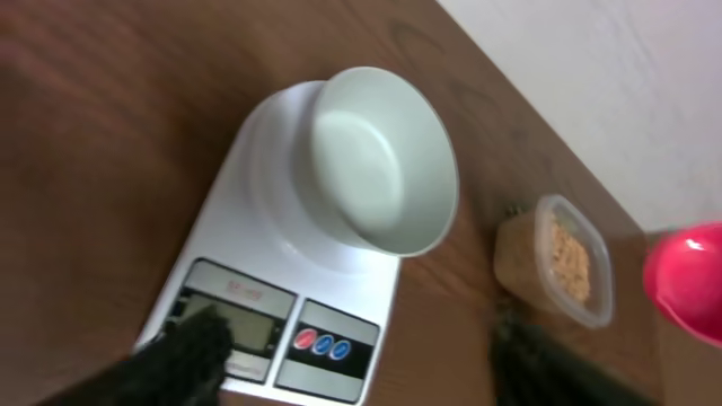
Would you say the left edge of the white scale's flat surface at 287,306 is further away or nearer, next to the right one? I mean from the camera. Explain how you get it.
Normal (right, down, forward): (0.59, -0.09, -0.80)
Result: nearer
